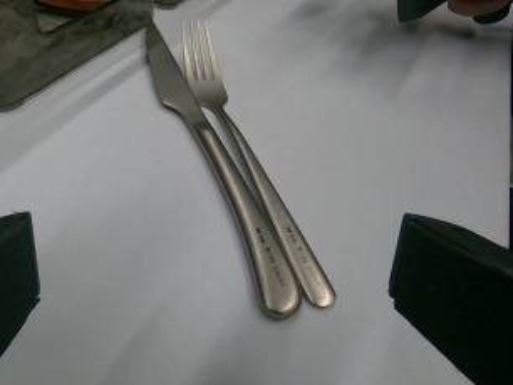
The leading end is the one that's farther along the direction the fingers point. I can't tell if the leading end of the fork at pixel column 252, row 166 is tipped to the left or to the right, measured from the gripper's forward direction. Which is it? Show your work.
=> Ends: upper column 177, row 27; lower column 328, row 306
Axis, lower to upper (right, down, forward): [-0.39, -0.76, 0.52]
Fingers: [-0.19, -0.28, 0.94]
Result: To the left
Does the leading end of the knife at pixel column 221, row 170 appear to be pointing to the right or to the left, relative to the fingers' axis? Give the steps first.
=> Ends: upper column 140, row 28; lower column 301, row 311
Axis, lower to upper (right, down, forward): [-0.45, -0.74, 0.50]
Fingers: [-0.19, -0.28, 0.94]
Result: To the left
